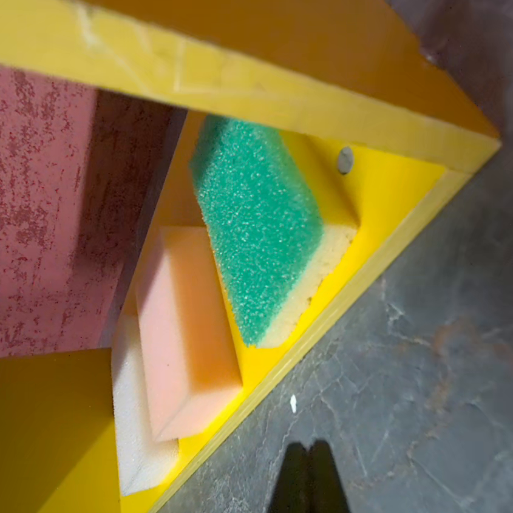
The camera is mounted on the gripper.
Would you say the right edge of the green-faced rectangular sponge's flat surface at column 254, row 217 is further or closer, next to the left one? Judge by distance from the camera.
closer
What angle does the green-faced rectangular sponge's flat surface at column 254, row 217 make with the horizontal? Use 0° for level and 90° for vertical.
2 deg
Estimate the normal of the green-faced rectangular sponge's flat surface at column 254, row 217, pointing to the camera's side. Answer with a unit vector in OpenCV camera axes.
x=-0.87, y=0.01, z=-0.49
